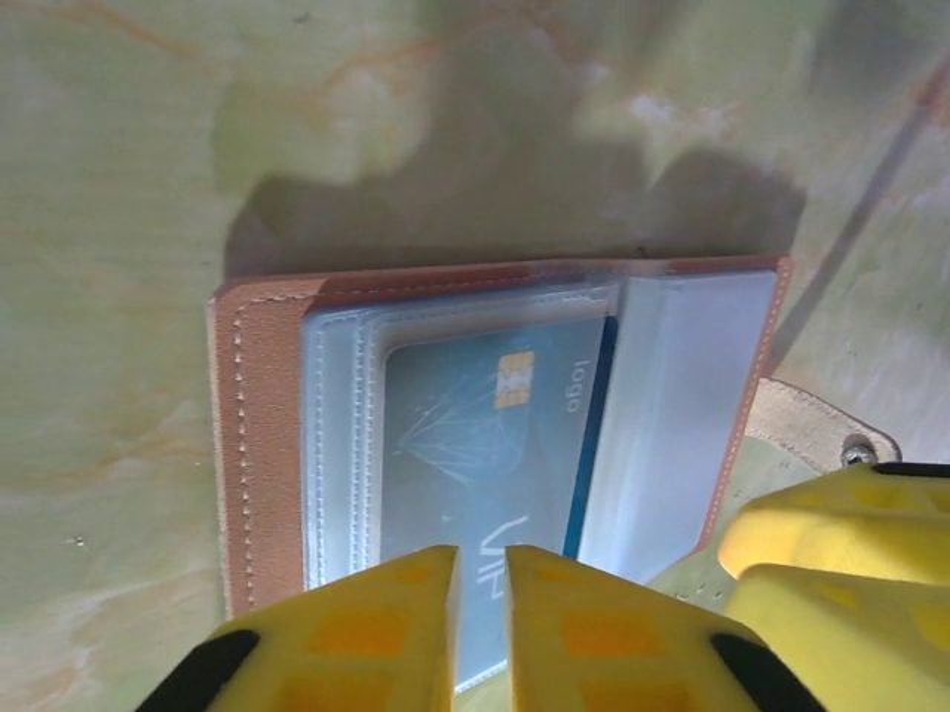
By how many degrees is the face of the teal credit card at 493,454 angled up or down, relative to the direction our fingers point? 5° up.
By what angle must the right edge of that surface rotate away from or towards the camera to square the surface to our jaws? Turn it 35° towards the camera.
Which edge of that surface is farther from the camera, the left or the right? Right.
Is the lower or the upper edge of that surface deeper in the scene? Lower.
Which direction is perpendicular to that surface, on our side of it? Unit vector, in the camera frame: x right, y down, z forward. [0.55, 0.34, -0.76]
